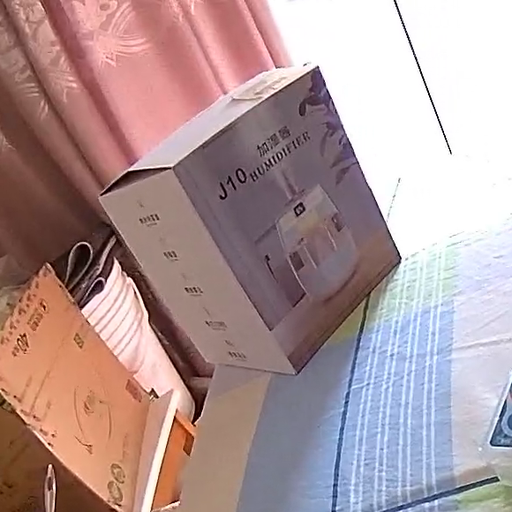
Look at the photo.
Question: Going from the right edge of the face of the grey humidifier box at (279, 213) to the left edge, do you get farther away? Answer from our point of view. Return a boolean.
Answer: false

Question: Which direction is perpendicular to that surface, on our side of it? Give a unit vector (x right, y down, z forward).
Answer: [0.55, -0.01, -0.84]

